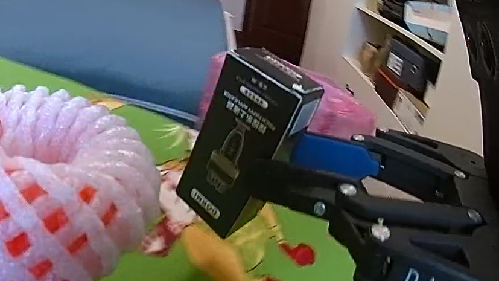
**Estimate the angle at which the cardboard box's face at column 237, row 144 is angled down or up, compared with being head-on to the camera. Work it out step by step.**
Normal (right, down, forward): [-0.38, 0.25, -0.89]
Result: down by 17 degrees

